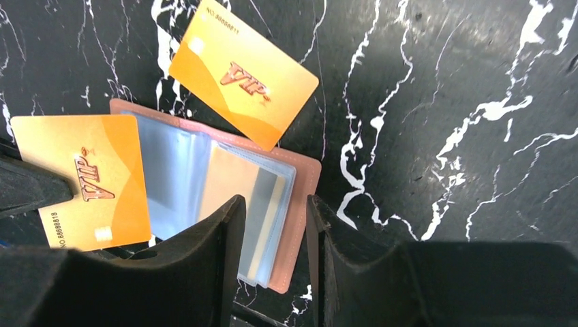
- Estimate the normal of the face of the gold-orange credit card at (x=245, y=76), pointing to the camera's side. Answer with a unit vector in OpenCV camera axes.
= x=-0.28, y=0.26, z=-0.92
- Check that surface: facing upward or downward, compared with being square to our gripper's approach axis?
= Up.
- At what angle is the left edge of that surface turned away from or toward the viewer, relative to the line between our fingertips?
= Away by 17 degrees.
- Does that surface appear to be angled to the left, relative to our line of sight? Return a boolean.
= True
